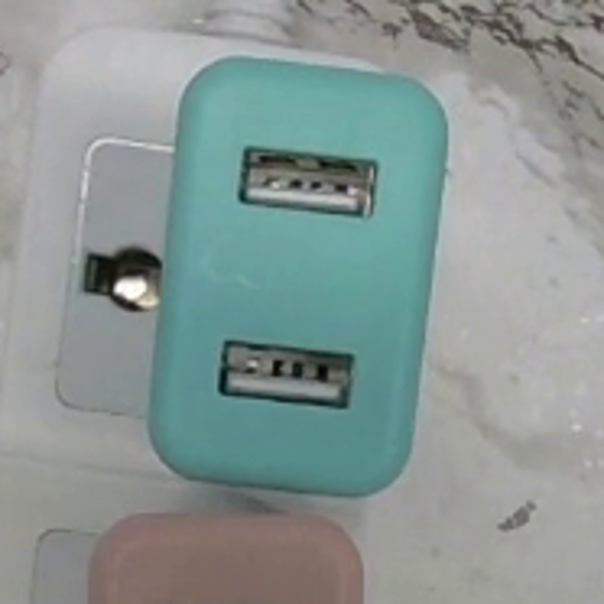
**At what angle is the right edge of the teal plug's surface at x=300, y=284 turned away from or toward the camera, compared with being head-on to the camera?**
away by 1°

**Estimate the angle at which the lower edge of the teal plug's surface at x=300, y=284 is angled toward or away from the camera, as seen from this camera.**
toward by 4°

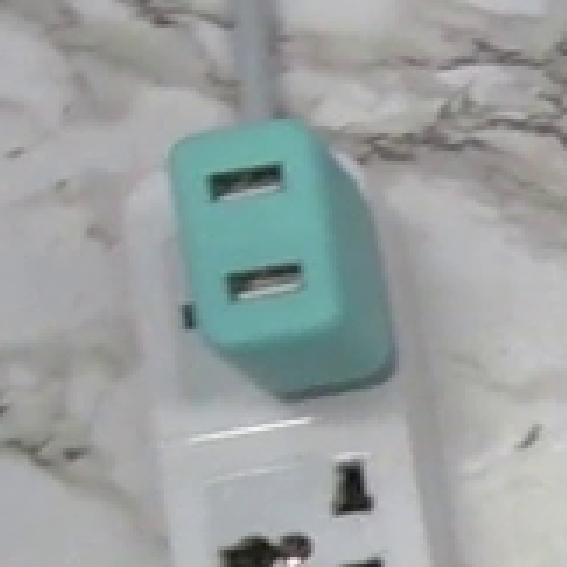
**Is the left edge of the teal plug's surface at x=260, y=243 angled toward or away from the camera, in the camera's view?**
away

